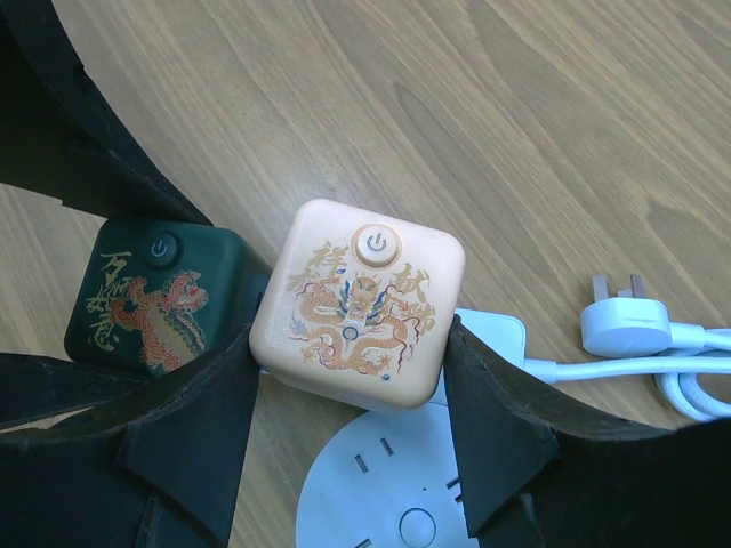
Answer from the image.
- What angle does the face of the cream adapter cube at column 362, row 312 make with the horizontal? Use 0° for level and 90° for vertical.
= 6°
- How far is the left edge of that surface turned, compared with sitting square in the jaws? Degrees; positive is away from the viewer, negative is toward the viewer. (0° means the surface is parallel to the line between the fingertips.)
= -3
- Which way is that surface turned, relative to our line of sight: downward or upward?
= upward
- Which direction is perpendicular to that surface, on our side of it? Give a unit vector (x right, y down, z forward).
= (0.03, -0.27, -0.96)
